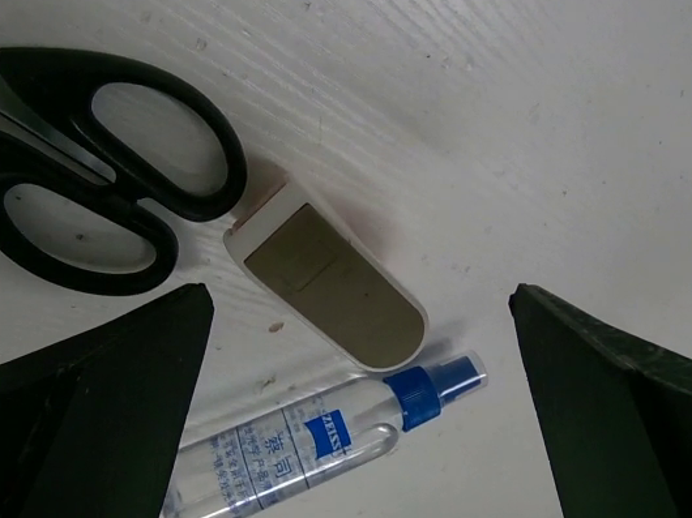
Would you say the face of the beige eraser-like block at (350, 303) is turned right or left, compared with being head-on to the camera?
right
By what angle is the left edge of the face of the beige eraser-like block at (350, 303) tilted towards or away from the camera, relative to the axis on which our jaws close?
17 deg towards the camera
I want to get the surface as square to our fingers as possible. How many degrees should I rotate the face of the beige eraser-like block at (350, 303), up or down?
turn it 30 deg down
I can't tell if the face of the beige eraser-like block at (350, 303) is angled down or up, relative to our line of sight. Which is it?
down
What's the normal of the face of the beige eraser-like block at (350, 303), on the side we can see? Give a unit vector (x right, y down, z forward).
[0.22, 0.38, -0.90]
